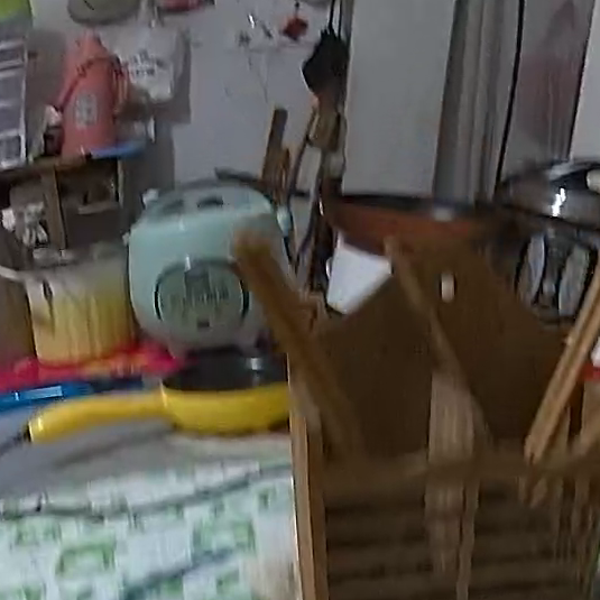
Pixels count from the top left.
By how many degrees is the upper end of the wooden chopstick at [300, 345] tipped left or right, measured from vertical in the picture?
Left by 27°.
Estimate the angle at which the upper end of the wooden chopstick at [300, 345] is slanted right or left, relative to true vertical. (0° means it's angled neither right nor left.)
Left by 24°.
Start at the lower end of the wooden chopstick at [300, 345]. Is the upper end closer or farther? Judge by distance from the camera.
Closer.
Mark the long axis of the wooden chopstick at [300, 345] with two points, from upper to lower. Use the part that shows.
[244, 234] and [357, 457]
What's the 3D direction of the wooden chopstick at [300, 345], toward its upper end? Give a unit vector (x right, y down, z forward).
[-0.41, -0.85, -0.34]
